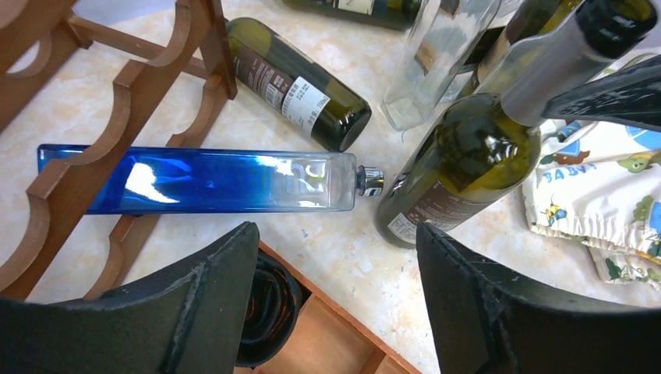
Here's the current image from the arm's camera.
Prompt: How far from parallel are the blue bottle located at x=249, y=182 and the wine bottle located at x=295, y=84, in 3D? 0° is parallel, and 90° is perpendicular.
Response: 46°

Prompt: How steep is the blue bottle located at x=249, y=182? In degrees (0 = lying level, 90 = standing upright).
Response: 6°

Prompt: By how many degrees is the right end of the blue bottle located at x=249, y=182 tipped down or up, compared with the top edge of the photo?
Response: 0°

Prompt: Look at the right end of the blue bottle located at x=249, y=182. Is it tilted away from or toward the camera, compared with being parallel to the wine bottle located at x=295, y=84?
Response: Away from the camera

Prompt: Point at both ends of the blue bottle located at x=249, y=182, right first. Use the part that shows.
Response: x=383, y=182 and x=86, y=183

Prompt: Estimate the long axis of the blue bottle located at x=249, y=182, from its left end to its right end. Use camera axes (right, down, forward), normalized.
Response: x=0.97, y=0.00, z=0.25

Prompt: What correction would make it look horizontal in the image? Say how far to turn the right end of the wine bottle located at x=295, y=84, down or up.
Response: Turn it up by 39°

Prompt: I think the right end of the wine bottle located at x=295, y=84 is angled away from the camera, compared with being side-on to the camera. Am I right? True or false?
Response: False

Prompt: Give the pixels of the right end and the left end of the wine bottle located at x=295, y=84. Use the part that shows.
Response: x=358, y=136 and x=223, y=26

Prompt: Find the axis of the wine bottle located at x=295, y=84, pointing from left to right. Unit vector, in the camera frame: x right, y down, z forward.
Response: x=0.75, y=0.64, z=-0.15

